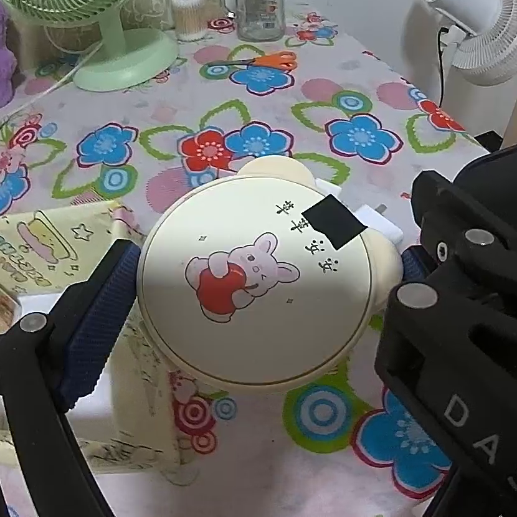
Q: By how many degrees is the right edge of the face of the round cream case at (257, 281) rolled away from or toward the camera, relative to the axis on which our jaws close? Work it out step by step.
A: Normal (right, down, forward): [-0.01, -0.35, -0.93]
Line between the fingertips: [1.00, 0.01, -0.01]
Result: 0 degrees
